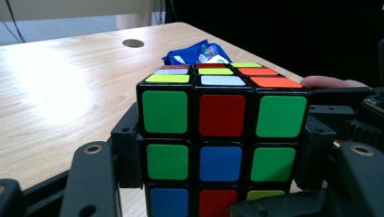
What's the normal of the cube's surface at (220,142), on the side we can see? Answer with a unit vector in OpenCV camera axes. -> [-0.05, 0.28, -0.96]
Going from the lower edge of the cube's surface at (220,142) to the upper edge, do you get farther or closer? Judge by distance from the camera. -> Closer
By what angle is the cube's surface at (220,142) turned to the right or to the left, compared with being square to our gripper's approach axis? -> Left by 3 degrees
